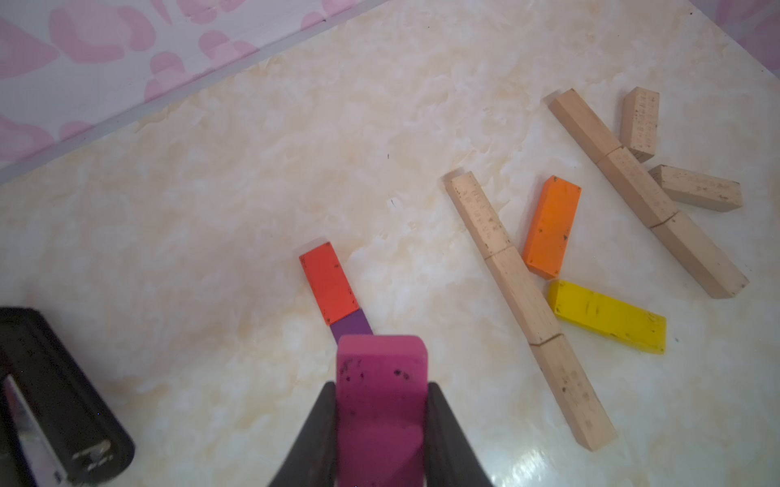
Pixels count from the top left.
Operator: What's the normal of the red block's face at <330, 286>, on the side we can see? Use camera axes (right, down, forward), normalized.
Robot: (0.05, -0.27, -0.96)
